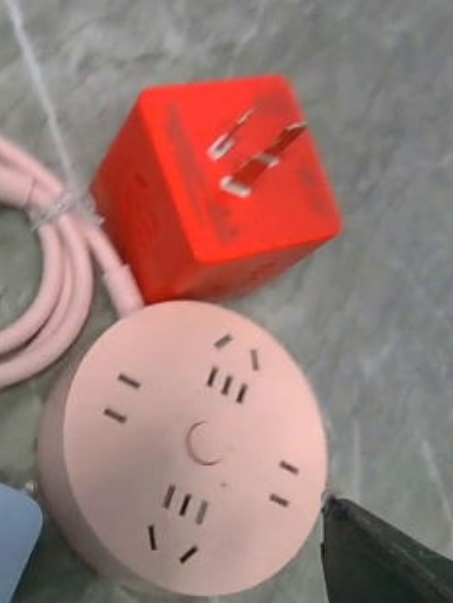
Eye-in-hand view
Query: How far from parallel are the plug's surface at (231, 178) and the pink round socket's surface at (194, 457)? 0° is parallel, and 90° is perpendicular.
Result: 4 degrees.
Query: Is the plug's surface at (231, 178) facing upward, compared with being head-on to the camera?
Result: Yes.
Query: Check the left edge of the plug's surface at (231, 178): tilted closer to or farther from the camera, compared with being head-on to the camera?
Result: Closer.
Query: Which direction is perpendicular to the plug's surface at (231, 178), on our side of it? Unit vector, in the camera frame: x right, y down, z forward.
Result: [0.45, -0.34, -0.83]
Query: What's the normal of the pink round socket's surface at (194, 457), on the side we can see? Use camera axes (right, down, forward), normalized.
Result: [0.50, -0.33, -0.80]
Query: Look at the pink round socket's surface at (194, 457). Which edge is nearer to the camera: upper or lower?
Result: Lower.
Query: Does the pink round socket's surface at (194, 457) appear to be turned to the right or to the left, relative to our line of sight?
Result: Right.
